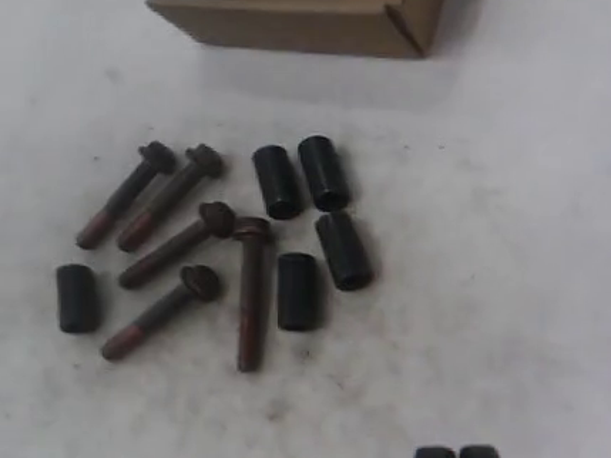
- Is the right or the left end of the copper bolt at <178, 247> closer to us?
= right
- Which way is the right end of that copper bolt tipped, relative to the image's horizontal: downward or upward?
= up
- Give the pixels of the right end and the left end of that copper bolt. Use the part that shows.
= <232, 210> and <120, 285>
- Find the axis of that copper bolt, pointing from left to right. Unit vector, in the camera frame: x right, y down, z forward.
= [0.75, -0.50, -0.43]
